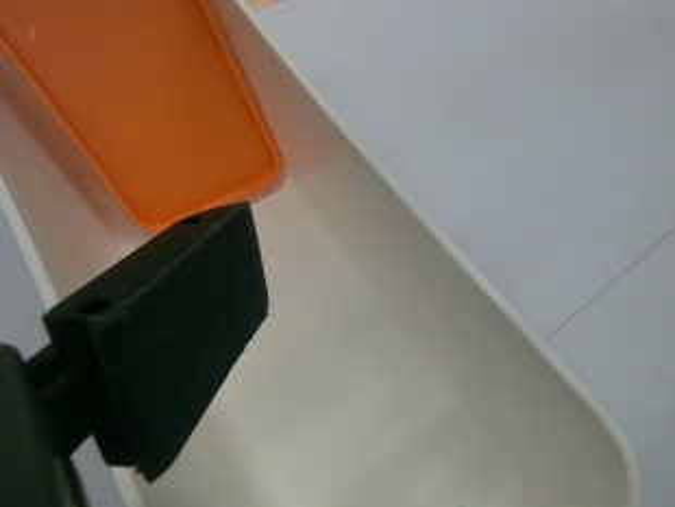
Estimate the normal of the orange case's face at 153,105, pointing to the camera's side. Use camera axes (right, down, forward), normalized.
x=0.33, y=0.38, z=-0.87
